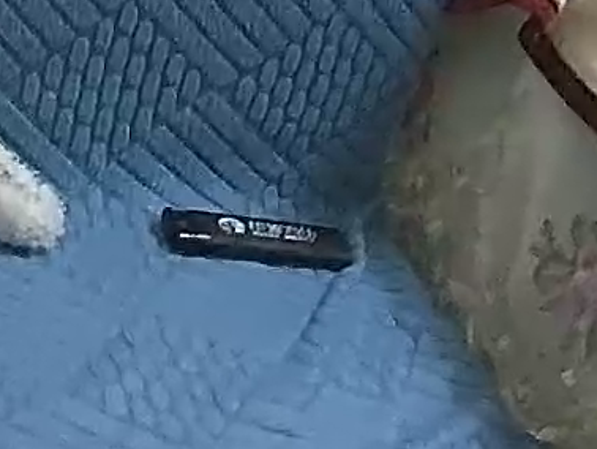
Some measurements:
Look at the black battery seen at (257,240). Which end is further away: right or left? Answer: The right end.
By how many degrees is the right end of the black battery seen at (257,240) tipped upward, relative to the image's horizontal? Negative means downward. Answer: -7
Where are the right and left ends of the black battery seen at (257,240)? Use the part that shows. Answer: (359,253) and (154,228)
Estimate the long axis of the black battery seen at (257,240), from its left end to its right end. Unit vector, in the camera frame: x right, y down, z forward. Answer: (0.90, 0.11, 0.43)
